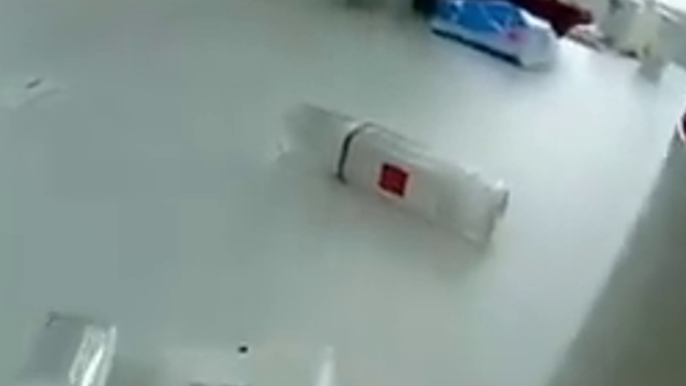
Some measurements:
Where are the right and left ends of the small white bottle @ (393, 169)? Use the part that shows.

(499, 222) and (284, 124)

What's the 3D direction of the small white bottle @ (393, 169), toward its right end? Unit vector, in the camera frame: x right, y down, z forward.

(0.82, 0.39, -0.42)

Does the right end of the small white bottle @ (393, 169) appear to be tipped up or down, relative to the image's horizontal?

Down.

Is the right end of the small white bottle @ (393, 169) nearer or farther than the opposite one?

Nearer.

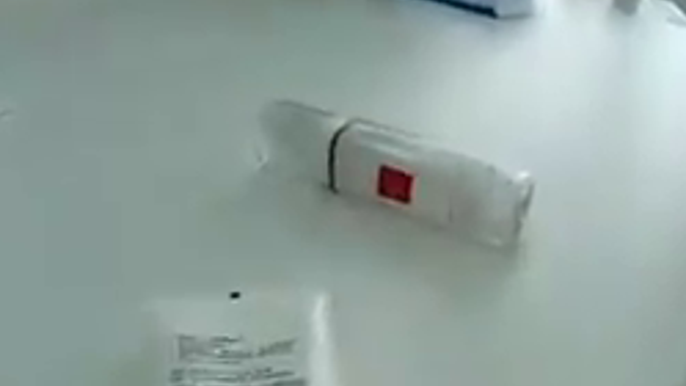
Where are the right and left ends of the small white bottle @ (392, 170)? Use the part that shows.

(525, 219) and (257, 131)

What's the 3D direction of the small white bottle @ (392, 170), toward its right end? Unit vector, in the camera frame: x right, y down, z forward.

(0.88, 0.29, -0.38)

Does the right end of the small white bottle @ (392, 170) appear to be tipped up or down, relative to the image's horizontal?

Down.

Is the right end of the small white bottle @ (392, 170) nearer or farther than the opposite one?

Nearer.

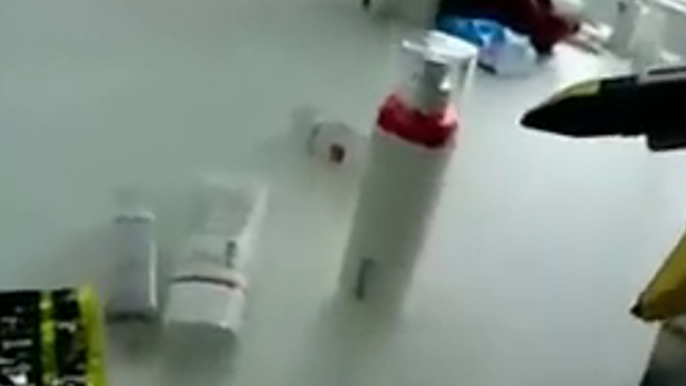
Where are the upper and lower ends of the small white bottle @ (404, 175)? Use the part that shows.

(437, 49) and (366, 301)

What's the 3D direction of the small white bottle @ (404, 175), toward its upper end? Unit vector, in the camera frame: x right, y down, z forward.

(0.22, -0.88, -0.42)

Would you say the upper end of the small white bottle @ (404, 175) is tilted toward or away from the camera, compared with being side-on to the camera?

Toward.

